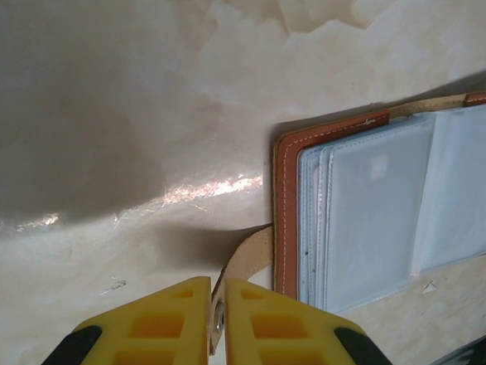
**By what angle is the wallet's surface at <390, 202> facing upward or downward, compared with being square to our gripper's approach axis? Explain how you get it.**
Normal (right, down, forward): (0.45, 0.37, -0.81)
Fingers: (-0.07, -0.46, 0.89)
Result: Upward by 4°.

